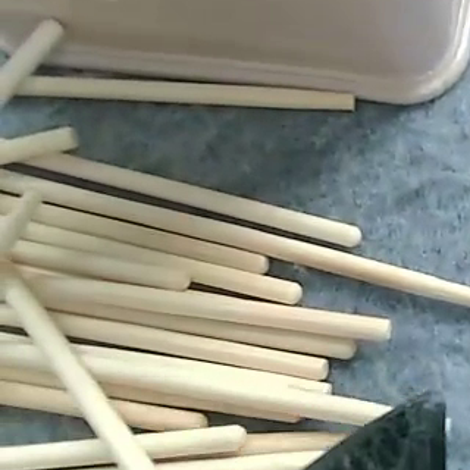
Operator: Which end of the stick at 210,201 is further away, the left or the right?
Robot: left
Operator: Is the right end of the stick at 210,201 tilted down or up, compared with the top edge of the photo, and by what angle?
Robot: down by 14 degrees
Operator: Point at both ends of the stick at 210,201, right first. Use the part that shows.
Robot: 361,238 and 31,155
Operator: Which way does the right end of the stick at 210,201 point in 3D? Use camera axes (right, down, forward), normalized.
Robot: [0.86, 0.22, -0.46]
